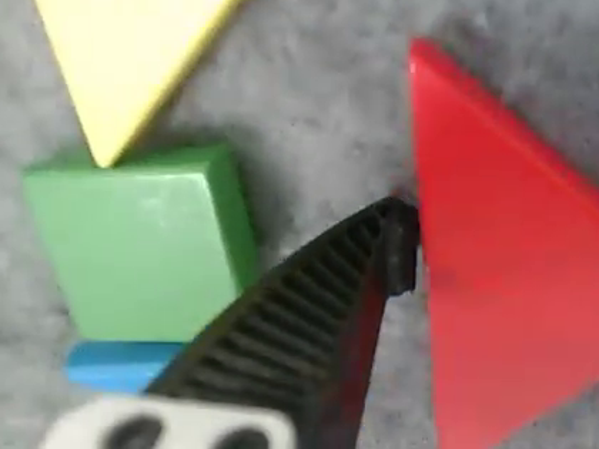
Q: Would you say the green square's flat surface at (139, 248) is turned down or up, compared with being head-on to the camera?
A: down
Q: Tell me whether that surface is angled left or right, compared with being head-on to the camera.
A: left
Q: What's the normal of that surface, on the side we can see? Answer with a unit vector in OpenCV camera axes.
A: [-0.29, 0.51, -0.81]
